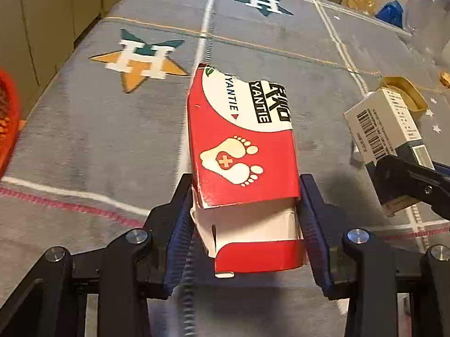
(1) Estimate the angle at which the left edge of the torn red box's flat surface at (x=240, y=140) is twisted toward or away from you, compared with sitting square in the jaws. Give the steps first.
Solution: Normal (right, down, forward): x=0.15, y=-0.45, z=-0.88
Line between the fingertips: x=1.00, y=0.01, z=-0.07
Result: 12 degrees toward.
